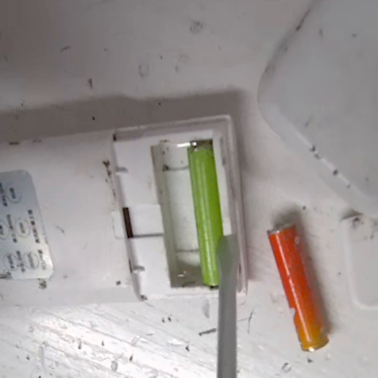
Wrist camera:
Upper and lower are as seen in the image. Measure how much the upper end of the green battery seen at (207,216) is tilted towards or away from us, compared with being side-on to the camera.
6° towards us
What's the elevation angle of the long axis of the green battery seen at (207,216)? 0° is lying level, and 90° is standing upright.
0°
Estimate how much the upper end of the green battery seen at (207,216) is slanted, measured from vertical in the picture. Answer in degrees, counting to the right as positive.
-5
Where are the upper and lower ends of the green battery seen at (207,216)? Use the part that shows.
(201,141) and (213,287)
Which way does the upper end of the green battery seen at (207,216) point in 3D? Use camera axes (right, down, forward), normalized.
(-0.10, -0.99, -0.06)
